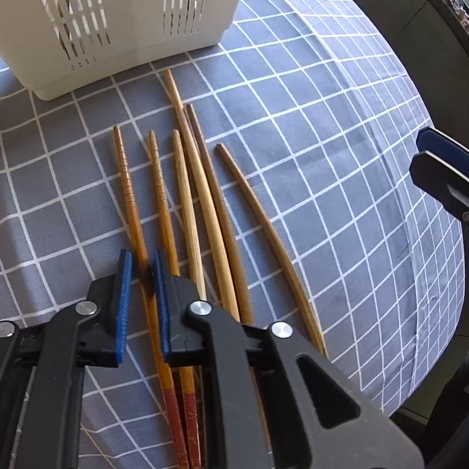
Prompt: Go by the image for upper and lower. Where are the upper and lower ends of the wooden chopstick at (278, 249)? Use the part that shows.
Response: (219, 144) and (324, 359)

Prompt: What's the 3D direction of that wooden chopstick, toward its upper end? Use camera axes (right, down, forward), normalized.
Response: [-0.48, -0.87, -0.10]

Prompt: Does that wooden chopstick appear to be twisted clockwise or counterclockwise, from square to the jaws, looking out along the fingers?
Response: counterclockwise

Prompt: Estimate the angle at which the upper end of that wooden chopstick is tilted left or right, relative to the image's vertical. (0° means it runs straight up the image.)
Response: 26° left

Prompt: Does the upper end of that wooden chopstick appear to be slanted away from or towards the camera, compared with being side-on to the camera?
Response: towards

